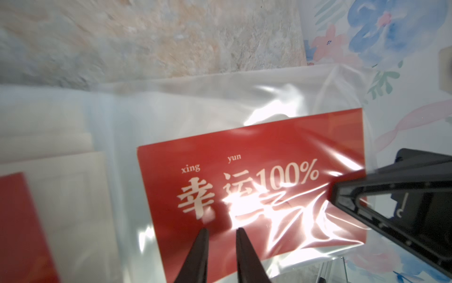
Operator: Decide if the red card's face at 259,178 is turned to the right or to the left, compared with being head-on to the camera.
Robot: right
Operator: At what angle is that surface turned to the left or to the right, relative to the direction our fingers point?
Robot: 12 degrees right
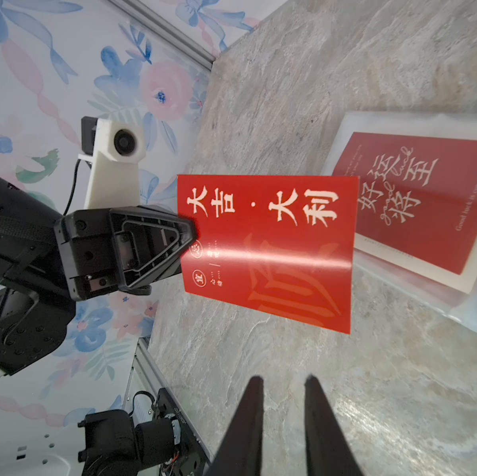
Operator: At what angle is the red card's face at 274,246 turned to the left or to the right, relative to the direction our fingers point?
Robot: 26 degrees left
